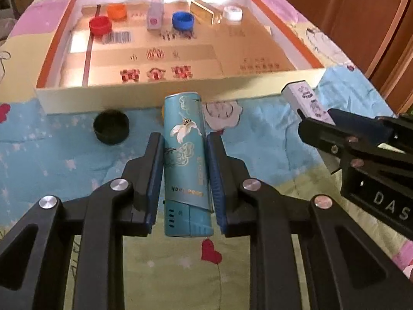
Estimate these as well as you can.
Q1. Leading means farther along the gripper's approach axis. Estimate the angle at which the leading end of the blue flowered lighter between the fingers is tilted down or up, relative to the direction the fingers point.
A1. Up by 34°

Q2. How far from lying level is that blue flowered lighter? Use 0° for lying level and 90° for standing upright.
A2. 8°

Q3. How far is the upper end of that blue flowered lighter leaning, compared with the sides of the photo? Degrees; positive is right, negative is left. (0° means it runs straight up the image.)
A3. -1

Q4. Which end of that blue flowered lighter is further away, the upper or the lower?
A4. The upper end

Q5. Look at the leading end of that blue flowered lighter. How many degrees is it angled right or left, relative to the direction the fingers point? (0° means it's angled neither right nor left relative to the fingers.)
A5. Left by 1°

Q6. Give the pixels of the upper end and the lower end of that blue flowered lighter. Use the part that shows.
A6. (184,92) and (187,237)

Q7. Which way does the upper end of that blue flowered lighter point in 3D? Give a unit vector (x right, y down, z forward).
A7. (-0.06, -0.93, 0.37)

